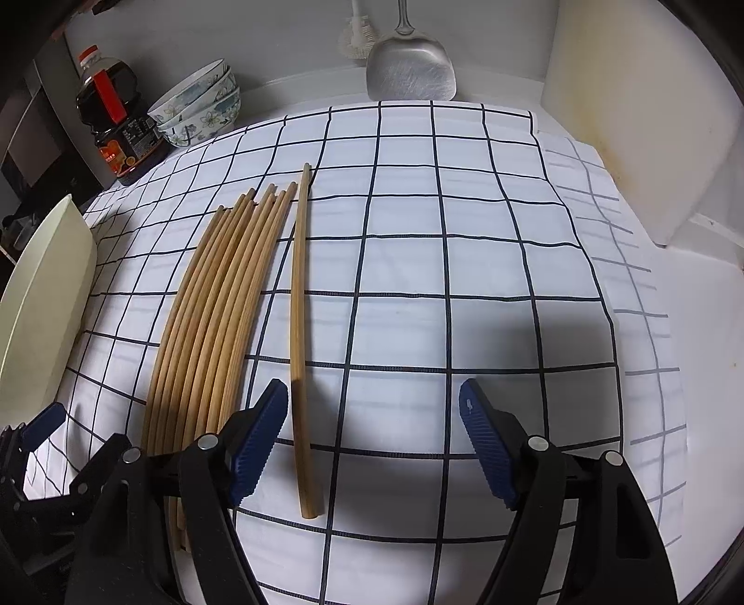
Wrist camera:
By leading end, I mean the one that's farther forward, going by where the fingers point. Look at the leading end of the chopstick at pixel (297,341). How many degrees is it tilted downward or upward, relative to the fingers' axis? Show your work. Ends: upper (305,163); lower (309,518)
Axis, lower to upper (right, down, forward): [-0.11, -0.86, 0.49]
Fingers: [0.00, -0.20, 0.98]
Result: 48 degrees upward
